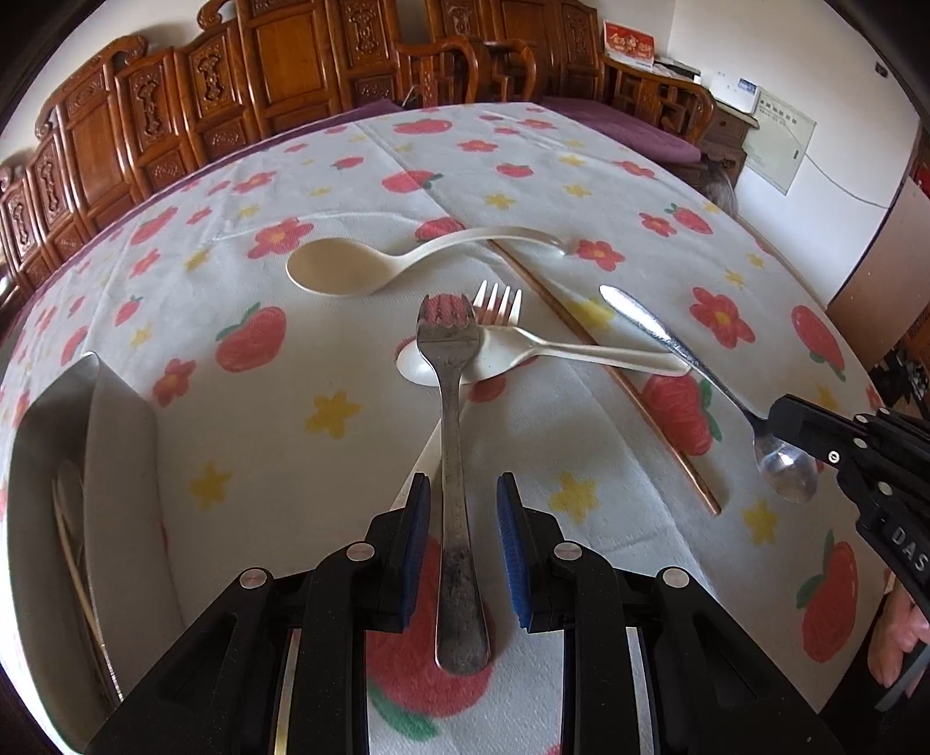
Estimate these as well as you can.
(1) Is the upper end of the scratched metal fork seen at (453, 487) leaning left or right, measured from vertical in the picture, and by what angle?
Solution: 3 deg left
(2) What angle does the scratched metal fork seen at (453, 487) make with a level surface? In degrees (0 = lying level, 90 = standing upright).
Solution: 7 deg
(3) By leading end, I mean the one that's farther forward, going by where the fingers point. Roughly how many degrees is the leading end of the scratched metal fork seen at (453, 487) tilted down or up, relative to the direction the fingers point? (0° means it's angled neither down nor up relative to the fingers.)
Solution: 50 deg up
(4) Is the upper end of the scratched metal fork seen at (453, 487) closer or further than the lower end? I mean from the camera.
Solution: Further
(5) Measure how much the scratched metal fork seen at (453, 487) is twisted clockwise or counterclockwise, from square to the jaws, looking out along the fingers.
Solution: 4 deg counterclockwise
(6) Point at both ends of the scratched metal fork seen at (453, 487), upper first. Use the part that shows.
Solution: (446, 296) and (463, 675)
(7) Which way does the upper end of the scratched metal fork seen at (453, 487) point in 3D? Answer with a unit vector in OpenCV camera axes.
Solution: [-0.05, -0.89, 0.45]
